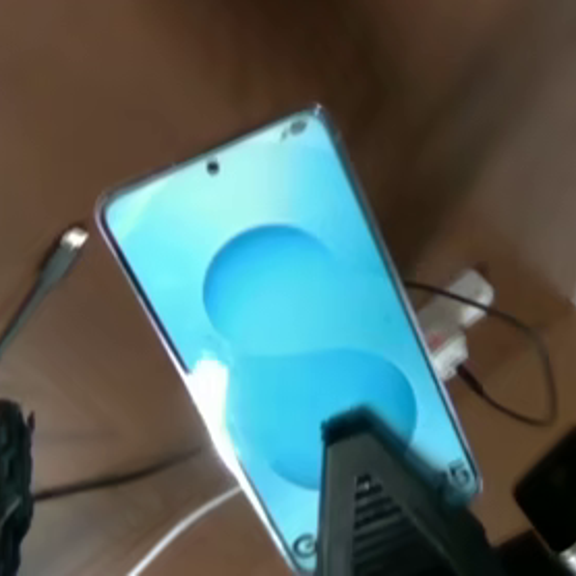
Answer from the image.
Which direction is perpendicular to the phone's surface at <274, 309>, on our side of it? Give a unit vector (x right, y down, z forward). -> [0.09, 0.38, -0.92]
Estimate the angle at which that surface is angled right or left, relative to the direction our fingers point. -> 8° right.
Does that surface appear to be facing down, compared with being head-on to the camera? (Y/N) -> Y
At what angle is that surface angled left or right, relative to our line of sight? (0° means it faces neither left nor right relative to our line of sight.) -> 4° right.
